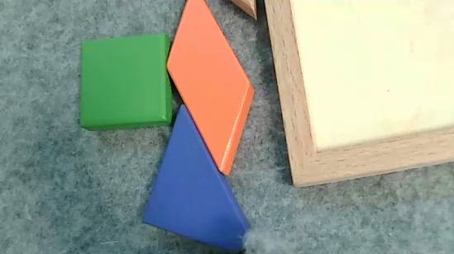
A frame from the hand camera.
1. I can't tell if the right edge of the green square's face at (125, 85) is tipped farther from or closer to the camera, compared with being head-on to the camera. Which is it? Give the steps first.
Normal (right, down, forward): (-0.27, -0.27, -0.93)
Result: closer
